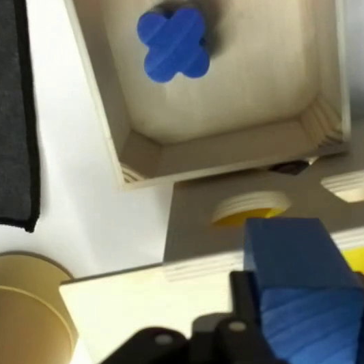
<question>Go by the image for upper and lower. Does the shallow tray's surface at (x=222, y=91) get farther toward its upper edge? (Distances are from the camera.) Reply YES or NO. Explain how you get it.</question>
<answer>Normal (right, down, forward): [-0.04, 0.42, -0.91]
Result: NO</answer>
